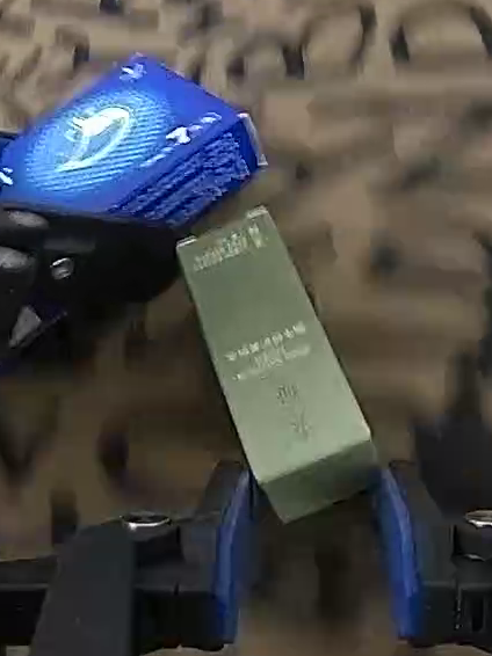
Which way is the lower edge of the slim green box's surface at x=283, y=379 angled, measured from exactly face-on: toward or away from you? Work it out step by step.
Normal (right, down, forward): x=-0.34, y=-0.50, z=-0.80
Result: toward me

